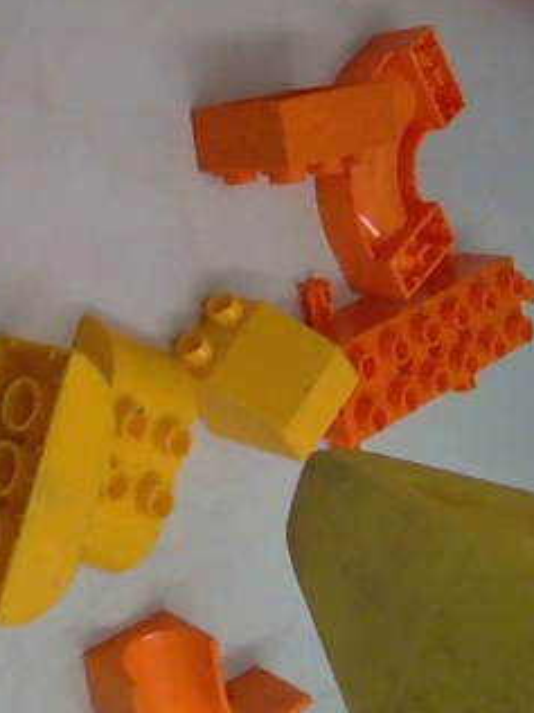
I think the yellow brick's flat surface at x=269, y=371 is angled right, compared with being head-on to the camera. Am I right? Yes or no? Yes
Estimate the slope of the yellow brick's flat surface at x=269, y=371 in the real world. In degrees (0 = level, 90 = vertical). 44 deg
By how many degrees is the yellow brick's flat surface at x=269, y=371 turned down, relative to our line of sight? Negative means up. -20
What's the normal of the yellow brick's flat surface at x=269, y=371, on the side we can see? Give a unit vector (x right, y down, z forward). [0.27, -0.35, -0.90]
